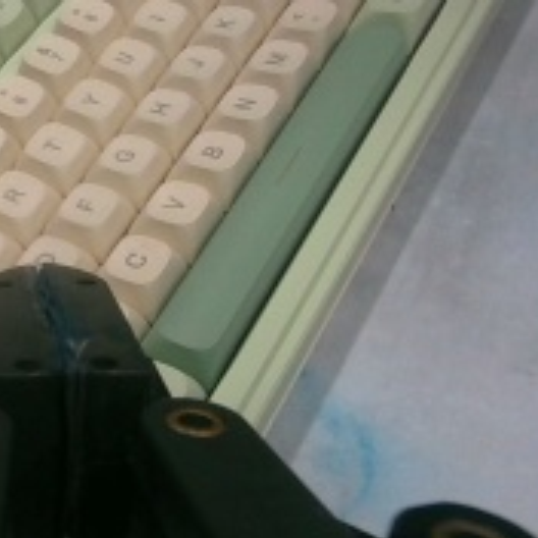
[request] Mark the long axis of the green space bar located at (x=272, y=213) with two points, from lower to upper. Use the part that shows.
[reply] (x=176, y=371) and (x=390, y=19)
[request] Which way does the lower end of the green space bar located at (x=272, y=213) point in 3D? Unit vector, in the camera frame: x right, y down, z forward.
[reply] x=-0.38, y=0.71, z=-0.59
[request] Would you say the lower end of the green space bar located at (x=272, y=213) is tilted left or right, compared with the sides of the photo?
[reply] left
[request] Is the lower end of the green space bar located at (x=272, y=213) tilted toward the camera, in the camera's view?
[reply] yes
